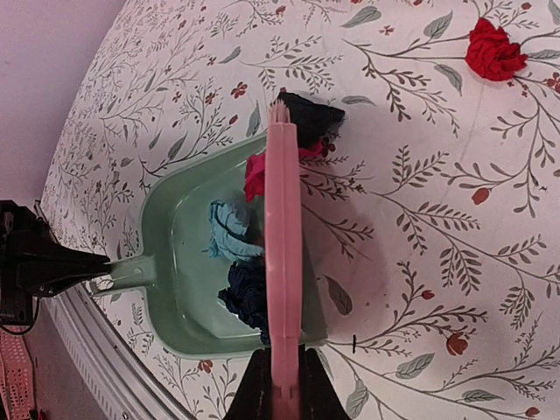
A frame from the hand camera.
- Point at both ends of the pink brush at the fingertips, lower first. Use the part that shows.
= (x=284, y=419) and (x=283, y=101)
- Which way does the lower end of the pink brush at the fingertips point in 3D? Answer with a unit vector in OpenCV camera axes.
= (0.00, 0.98, -0.18)
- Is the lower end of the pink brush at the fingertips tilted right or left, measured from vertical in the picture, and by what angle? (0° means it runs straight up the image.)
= 0°
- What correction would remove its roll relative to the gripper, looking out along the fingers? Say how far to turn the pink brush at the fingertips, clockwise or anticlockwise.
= turn it 2° anticlockwise
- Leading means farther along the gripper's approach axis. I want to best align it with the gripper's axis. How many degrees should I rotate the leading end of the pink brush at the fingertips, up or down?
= turn it 54° down
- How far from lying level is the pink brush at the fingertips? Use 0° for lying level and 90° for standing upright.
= 2°
